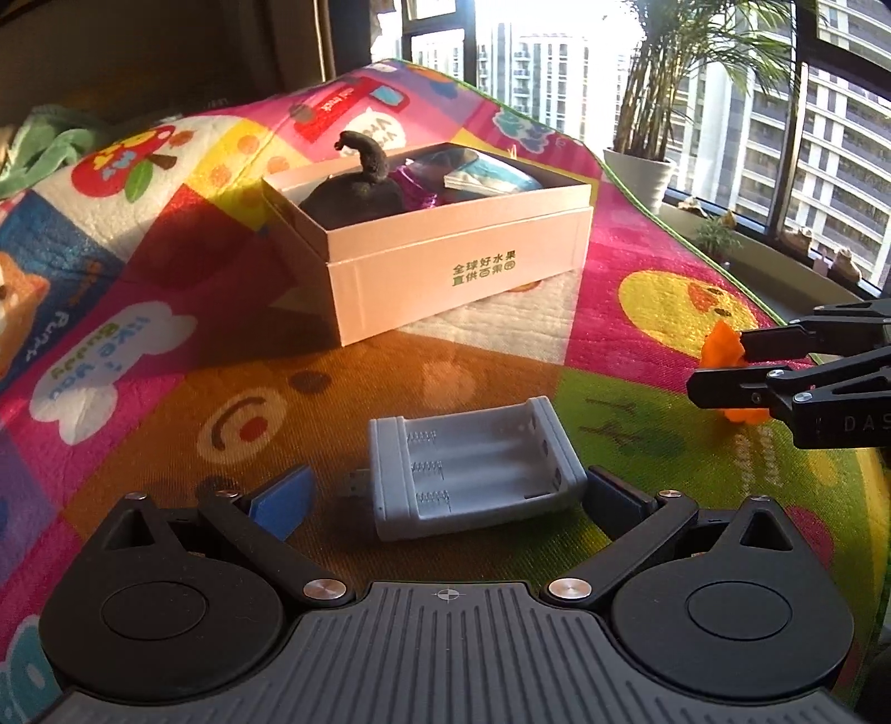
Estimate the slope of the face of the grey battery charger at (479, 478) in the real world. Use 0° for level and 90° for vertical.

4 degrees

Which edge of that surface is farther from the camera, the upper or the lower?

The upper edge

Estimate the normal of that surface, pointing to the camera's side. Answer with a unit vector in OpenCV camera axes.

(-0.03, -0.73, -0.68)

